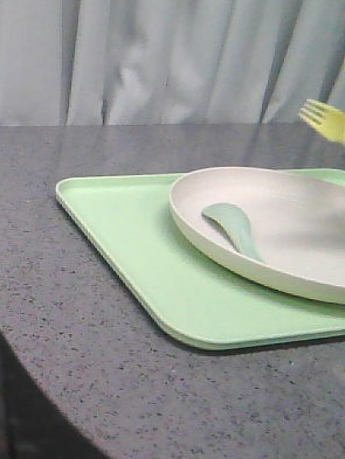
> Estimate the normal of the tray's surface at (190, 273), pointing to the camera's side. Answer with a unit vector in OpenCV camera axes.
x=0.23, y=-0.87, z=-0.44
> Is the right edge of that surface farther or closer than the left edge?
Farther.
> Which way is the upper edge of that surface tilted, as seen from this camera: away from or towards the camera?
Away from the camera.
